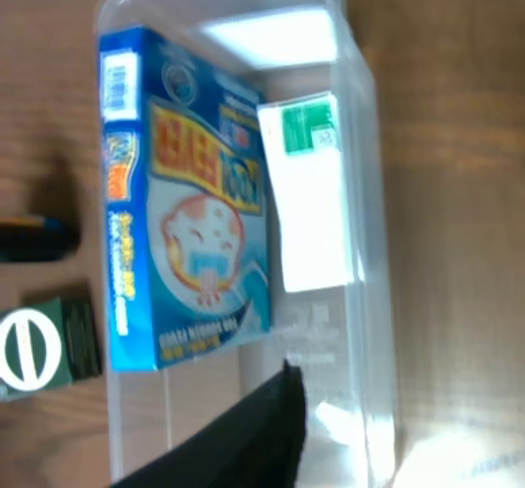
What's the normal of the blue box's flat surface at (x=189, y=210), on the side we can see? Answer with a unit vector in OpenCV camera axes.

(0.81, -0.08, -0.58)

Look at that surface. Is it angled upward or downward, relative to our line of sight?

up

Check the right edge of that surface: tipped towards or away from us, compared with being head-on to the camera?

away

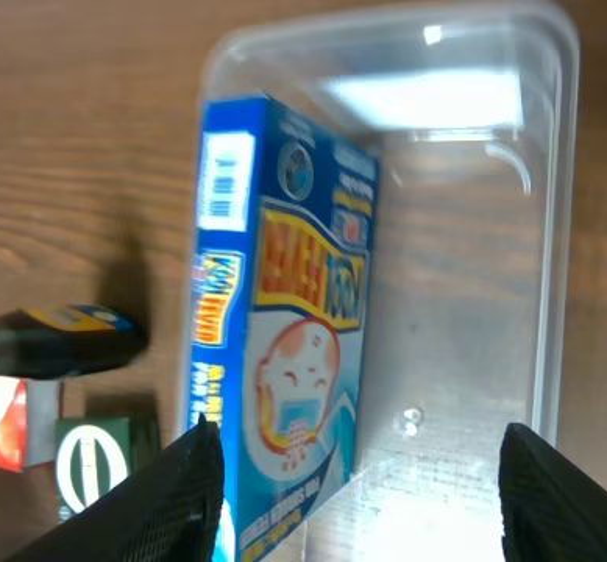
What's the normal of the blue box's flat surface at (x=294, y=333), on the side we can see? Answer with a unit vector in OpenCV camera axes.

(0.86, 0.07, -0.51)

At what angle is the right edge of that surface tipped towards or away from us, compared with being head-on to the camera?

away by 59 degrees

